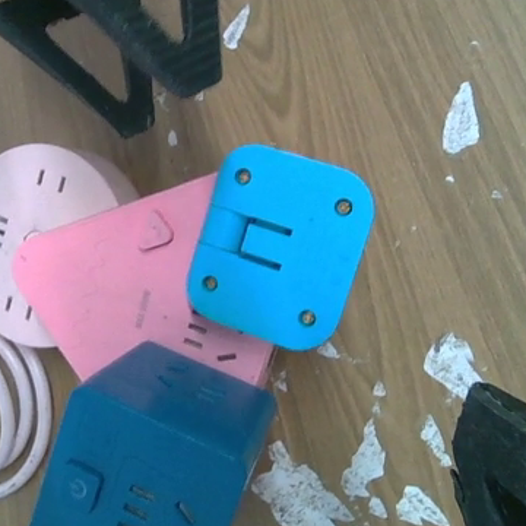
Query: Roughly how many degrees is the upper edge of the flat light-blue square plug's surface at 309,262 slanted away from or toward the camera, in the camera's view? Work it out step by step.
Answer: Normal (right, down, forward): [-0.17, 0.09, -0.98]
Result: 5° toward
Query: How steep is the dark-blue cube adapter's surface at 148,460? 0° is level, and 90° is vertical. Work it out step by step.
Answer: Normal (right, down, forward): [-0.14, 0.09, -0.99]
Up: [-0.40, -0.08, -0.91]
Result: 18°
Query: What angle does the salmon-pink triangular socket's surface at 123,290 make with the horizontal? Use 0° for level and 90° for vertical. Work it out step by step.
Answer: Normal (right, down, forward): [-0.17, 0.10, -0.98]
Up: [-0.40, -0.08, -0.91]
Result: 17°
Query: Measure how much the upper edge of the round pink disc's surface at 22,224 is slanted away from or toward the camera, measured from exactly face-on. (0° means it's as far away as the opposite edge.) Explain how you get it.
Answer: Normal (right, down, forward): [-0.26, 0.07, -0.96]
Result: 0°
